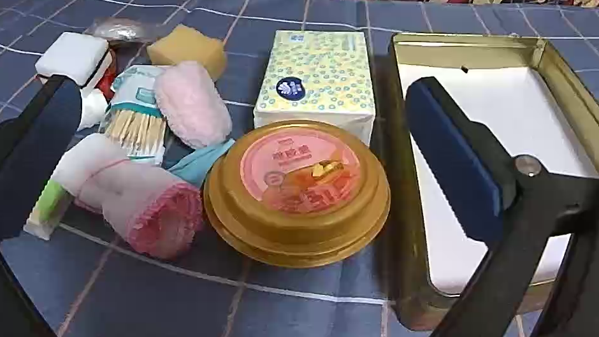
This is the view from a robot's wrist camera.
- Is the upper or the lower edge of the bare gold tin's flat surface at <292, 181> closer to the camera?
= Lower.
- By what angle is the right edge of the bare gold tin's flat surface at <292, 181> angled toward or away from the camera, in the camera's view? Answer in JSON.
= {"direction": "away", "degrees": 4}
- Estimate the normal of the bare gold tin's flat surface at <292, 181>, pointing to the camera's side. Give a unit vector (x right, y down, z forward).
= [0.07, -0.67, -0.74]
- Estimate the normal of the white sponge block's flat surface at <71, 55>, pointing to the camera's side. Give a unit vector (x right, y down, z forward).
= [0.09, -0.50, -0.86]
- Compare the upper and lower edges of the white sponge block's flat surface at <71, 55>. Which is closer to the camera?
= Lower.
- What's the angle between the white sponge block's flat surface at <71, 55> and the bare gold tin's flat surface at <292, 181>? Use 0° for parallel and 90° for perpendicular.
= 12°.
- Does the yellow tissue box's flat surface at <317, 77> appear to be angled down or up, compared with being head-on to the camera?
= Up.
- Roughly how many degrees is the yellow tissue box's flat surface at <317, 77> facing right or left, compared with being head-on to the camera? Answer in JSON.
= {"direction": "right", "degrees": 4}
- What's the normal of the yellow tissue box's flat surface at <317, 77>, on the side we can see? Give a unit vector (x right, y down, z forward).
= [0.03, -0.64, -0.76]
